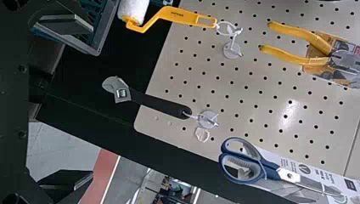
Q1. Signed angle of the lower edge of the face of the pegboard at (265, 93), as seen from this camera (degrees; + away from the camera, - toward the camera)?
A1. -8

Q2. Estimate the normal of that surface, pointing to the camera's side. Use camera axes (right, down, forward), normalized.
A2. (-0.10, -0.08, -0.99)

